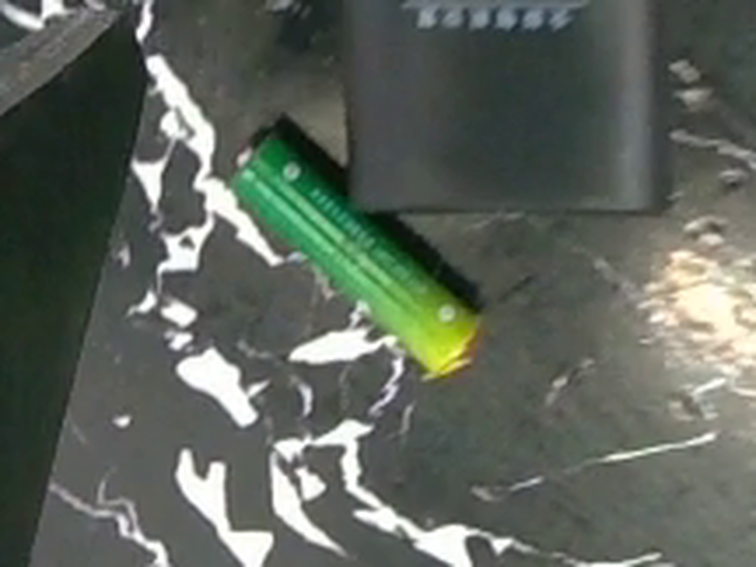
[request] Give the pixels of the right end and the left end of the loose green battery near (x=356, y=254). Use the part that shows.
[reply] (x=470, y=358) and (x=244, y=151)
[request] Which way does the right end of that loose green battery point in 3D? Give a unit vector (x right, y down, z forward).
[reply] x=0.74, y=0.66, z=0.12
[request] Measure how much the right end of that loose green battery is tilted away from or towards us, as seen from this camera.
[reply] 6° away.
